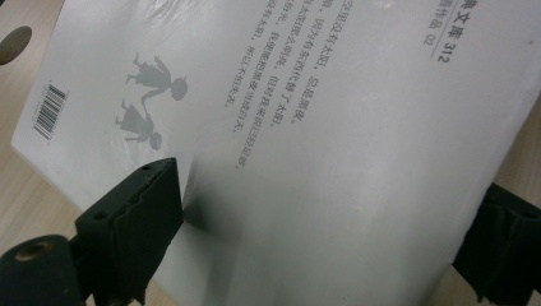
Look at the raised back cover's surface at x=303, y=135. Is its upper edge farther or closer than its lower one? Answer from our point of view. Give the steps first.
Normal (right, down, forward): (-0.46, -0.12, -0.88)
Result: farther

